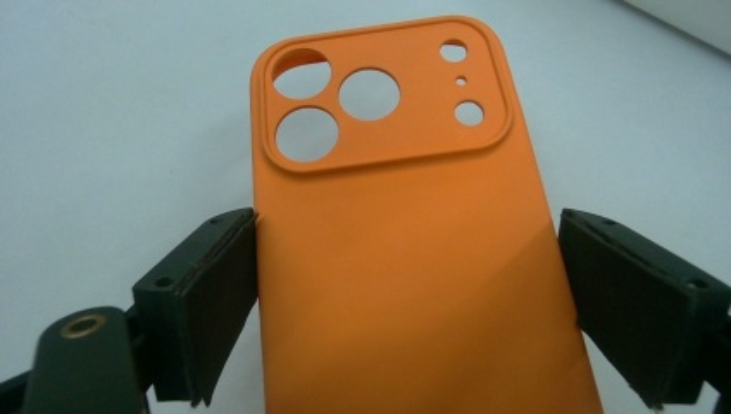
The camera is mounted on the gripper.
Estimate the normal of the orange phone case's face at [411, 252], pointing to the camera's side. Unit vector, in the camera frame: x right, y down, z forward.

x=-0.04, y=-0.22, z=-0.97

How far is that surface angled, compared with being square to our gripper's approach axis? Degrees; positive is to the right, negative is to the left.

-3

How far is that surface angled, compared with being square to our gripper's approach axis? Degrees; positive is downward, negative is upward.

-30

